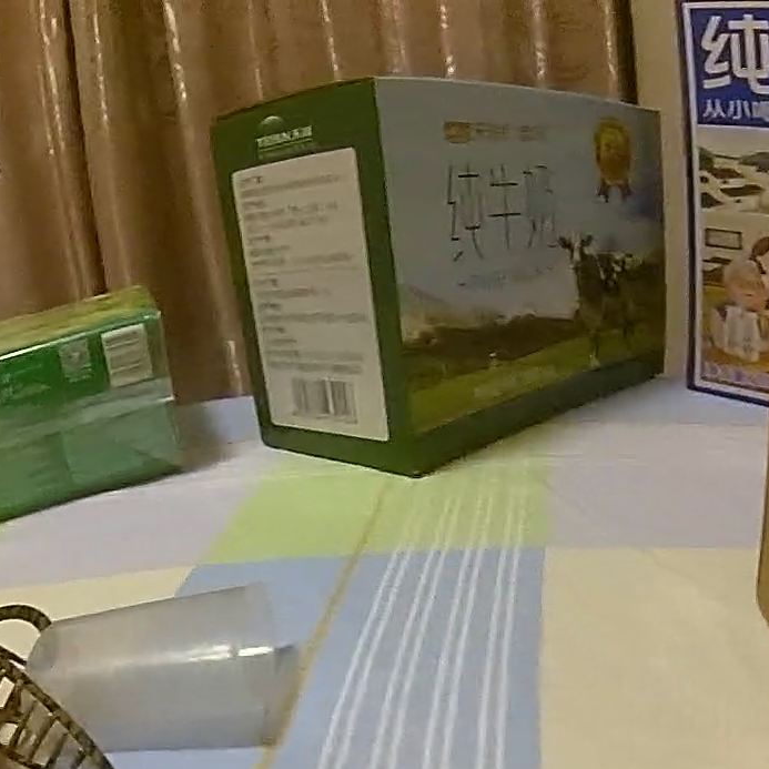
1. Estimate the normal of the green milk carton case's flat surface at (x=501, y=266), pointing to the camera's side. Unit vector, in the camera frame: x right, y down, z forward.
[0.71, 0.08, -0.70]
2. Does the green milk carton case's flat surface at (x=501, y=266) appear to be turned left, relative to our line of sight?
No.
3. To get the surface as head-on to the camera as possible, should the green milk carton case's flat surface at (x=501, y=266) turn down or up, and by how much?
Turn it 1 deg up.
